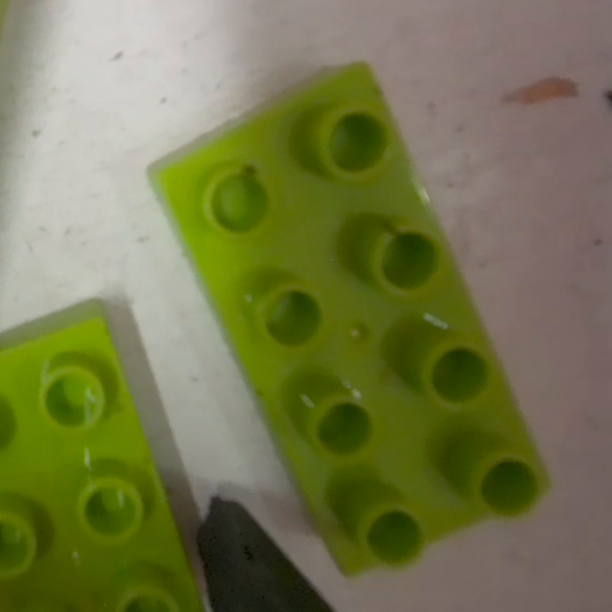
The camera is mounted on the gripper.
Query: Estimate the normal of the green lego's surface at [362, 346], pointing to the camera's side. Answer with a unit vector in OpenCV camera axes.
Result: x=0.32, y=0.26, z=-0.91
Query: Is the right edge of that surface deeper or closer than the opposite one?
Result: deeper
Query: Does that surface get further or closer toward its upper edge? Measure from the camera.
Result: closer
